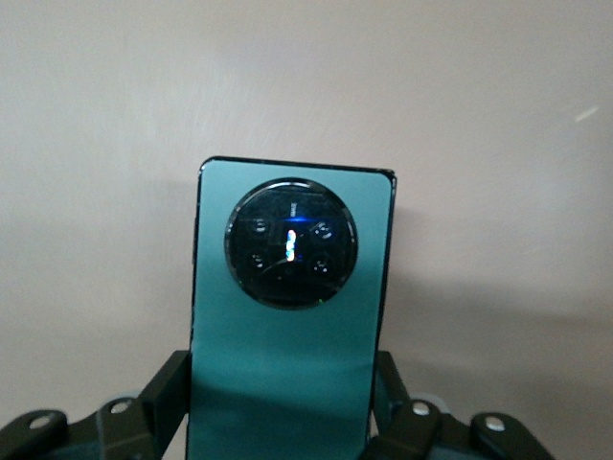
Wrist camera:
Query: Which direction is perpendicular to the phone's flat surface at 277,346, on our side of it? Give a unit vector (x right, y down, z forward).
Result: [-0.02, 0.07, -1.00]
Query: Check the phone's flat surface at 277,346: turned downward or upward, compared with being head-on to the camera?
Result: down
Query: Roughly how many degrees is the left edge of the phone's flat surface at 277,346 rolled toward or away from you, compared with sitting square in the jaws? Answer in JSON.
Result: {"direction": "away", "degrees": 1}
